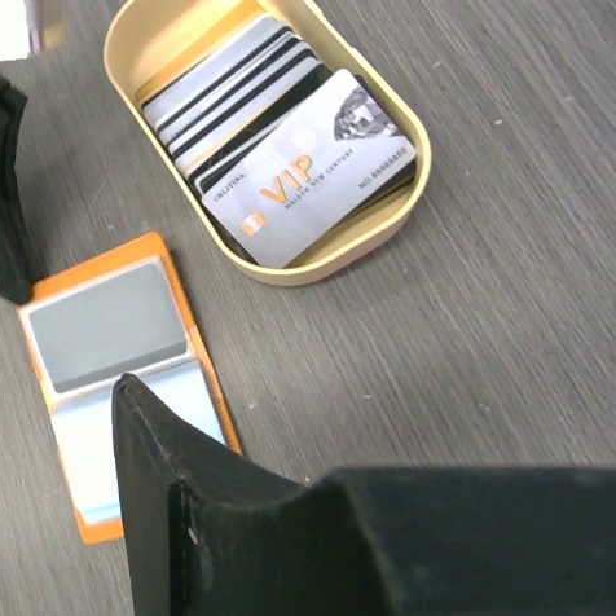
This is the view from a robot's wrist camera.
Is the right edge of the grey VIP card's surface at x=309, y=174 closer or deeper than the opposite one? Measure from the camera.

deeper

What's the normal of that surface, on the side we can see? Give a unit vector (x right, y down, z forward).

x=0.21, y=0.20, z=-0.96

